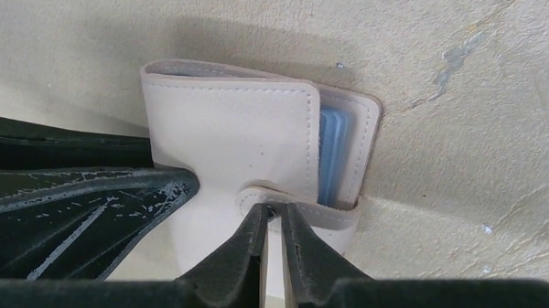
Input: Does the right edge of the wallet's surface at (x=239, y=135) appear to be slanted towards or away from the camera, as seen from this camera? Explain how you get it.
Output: Normal (right, down, forward): x=-0.21, y=0.49, z=-0.84
Result: towards the camera
